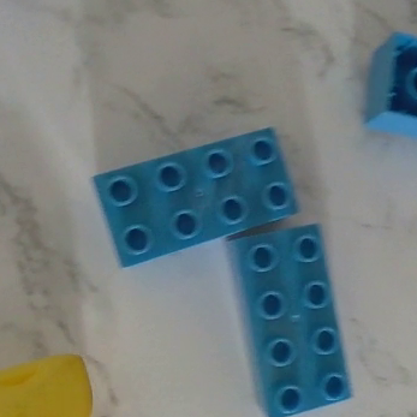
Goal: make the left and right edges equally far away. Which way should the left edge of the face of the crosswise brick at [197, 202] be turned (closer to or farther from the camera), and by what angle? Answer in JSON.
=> {"turn": "farther", "degrees": 6}
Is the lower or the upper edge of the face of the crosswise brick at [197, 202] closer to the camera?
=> lower
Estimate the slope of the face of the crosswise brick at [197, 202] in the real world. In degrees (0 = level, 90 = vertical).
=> 3°
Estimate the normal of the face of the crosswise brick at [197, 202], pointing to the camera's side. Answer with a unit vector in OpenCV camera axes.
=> (0.12, -0.15, -0.98)
